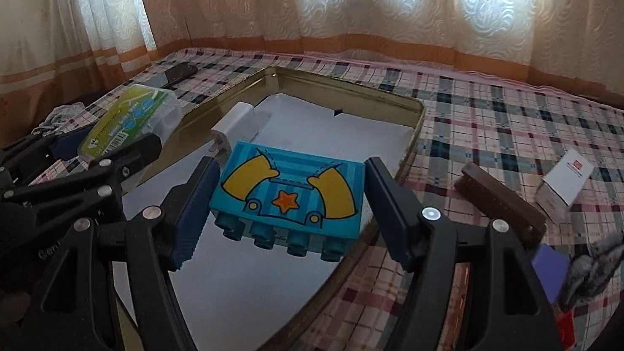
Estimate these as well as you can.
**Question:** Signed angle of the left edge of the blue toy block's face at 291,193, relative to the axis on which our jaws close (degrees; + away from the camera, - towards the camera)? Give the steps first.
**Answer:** Normal (right, down, forward): [0.06, -0.52, -0.85]
Line between the fingertips: [1.00, -0.01, 0.09]
Result: 1

